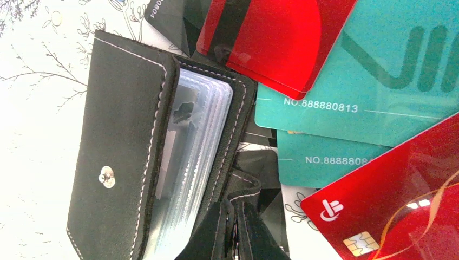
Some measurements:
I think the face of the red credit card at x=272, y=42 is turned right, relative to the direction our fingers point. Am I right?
No.

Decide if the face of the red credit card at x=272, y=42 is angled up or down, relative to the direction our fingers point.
Up.

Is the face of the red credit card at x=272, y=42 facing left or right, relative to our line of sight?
Left.

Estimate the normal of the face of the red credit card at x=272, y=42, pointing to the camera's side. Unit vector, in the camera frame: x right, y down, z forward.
(-0.40, 0.13, -0.91)

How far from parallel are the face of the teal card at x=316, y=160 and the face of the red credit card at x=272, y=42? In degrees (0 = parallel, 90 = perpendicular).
0 deg.

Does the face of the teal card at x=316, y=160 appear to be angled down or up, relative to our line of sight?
Down.

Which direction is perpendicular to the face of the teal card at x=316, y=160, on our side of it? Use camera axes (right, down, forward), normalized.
(-0.40, 0.14, -0.91)

